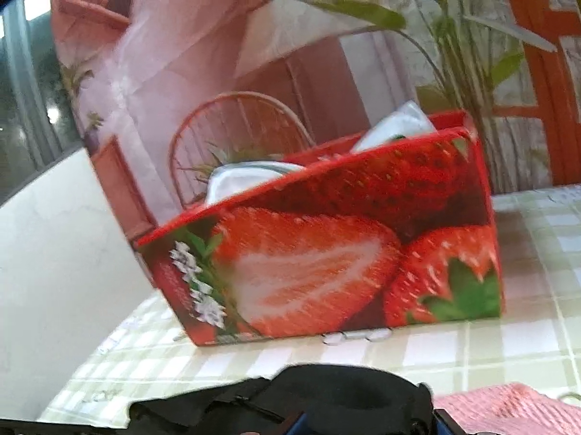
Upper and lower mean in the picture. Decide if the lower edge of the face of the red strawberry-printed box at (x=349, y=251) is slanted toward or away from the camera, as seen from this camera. away from the camera
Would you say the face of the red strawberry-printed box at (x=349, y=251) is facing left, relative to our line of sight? yes
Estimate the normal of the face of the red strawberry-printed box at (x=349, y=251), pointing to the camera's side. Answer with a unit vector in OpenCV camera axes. x=-0.42, y=0.37, z=-0.83
